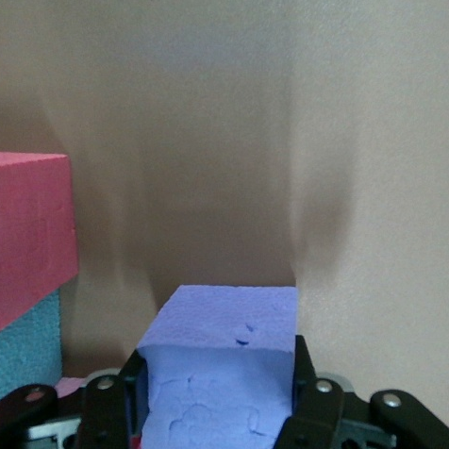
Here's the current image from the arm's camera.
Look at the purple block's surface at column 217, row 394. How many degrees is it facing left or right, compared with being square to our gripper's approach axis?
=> 5° left.
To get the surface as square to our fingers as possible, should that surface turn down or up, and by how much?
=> Turn it 1° up.
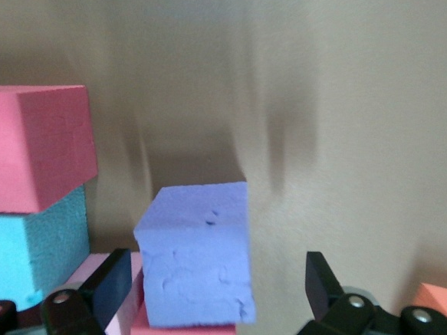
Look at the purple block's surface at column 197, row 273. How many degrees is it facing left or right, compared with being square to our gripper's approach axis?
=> 1° left.
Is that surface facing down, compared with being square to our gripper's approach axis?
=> Yes.
